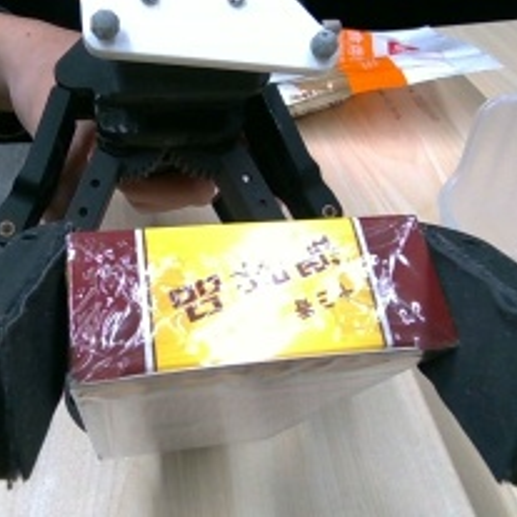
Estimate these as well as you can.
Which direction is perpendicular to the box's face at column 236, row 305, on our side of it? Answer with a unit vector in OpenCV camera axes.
x=0.19, y=-0.40, z=-0.90
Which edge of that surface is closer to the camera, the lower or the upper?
Lower
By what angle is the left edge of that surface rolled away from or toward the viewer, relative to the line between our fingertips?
Toward by 4°
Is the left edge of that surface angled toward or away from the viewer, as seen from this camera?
Toward
